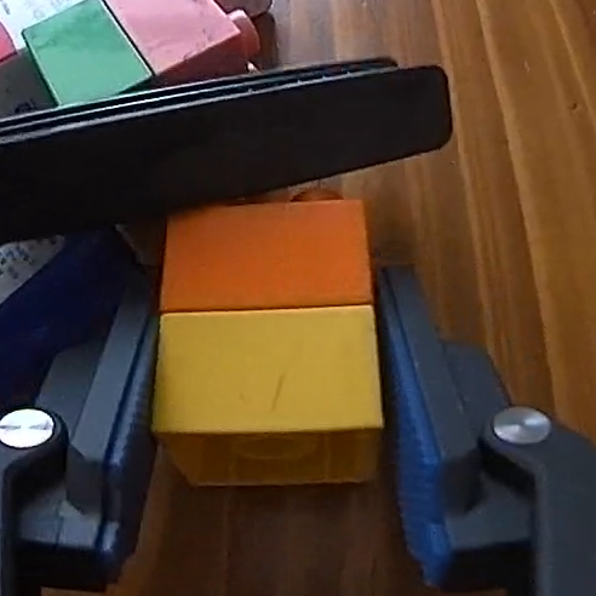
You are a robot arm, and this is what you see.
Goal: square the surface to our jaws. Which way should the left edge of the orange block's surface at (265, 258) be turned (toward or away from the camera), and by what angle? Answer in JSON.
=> {"turn": "toward", "degrees": 5}
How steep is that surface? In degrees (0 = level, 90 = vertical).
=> 2 degrees.
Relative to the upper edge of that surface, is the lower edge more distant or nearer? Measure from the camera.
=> Nearer.
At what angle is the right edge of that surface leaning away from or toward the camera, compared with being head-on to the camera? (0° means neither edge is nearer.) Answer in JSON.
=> {"direction": "toward", "degrees": 6}
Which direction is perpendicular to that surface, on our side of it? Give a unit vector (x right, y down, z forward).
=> x=-0.05, y=-0.45, z=-0.89
